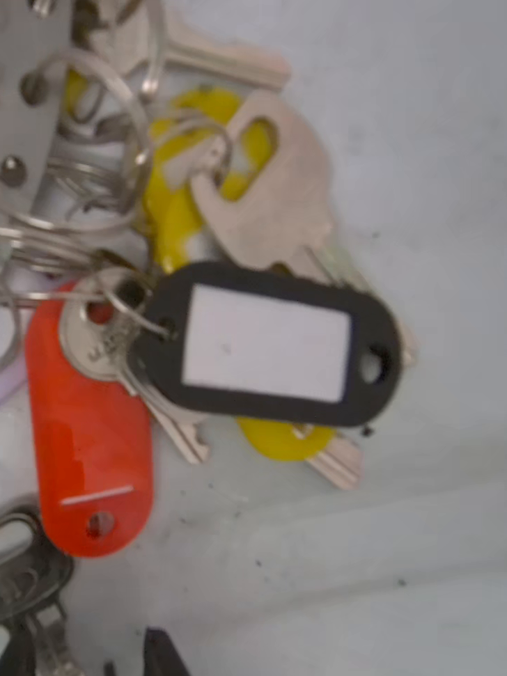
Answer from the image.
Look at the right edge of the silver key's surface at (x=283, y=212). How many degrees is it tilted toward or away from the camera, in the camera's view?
41 degrees away
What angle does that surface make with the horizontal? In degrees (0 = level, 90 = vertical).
19 degrees
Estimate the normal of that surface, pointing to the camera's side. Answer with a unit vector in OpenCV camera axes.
(0.61, -0.01, -0.79)
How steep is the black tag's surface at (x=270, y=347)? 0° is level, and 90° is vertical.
13 degrees
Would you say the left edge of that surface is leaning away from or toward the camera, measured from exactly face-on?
toward
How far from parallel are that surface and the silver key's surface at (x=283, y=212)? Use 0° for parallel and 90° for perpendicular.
7 degrees
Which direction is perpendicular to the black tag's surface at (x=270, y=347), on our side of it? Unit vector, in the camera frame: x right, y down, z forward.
(0.50, -0.03, -0.86)
